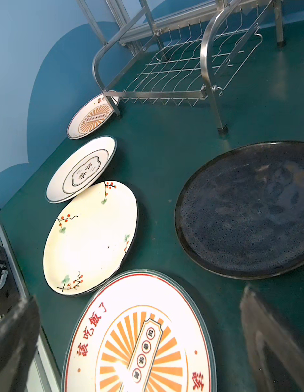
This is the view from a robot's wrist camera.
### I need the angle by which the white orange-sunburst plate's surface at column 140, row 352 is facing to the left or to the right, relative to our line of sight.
28° left

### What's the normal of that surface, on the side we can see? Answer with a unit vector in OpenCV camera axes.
x=-0.44, y=-0.56, z=-0.70

